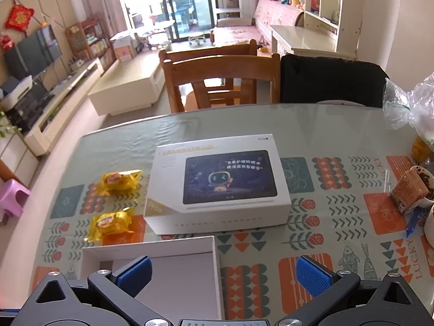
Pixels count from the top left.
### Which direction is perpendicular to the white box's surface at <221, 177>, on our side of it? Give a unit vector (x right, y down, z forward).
[-0.11, -0.68, -0.73]

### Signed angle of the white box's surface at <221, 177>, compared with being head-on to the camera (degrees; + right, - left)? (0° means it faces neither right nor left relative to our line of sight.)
-7

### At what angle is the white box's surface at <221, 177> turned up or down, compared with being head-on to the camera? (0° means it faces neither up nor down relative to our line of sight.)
up by 39 degrees

